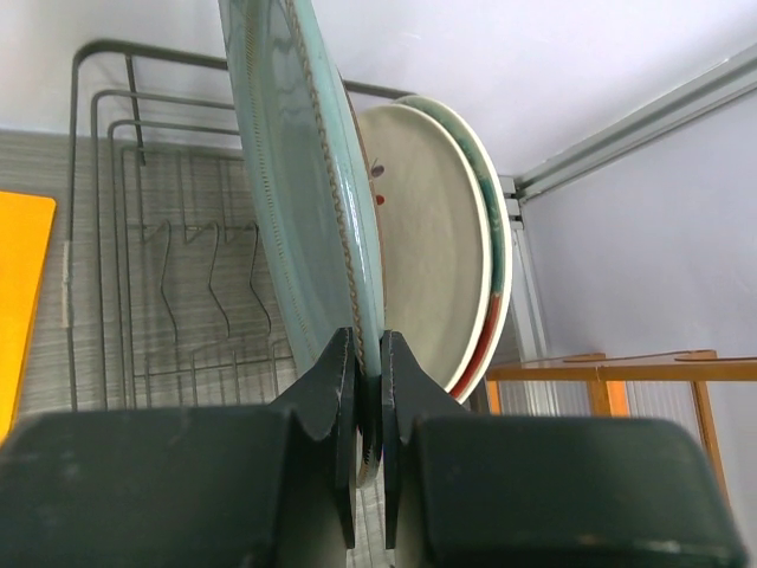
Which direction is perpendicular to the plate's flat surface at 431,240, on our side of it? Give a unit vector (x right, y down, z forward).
[-0.81, 0.02, -0.58]

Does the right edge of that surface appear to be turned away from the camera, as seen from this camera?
No

